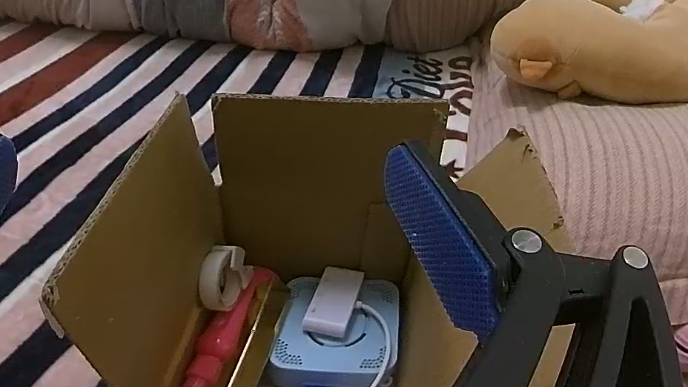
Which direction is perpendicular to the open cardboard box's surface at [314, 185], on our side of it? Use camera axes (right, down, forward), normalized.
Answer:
[-0.07, 0.67, -0.74]
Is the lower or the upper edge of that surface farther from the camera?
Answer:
Lower.
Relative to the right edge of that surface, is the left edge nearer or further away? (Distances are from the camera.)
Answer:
Further away.
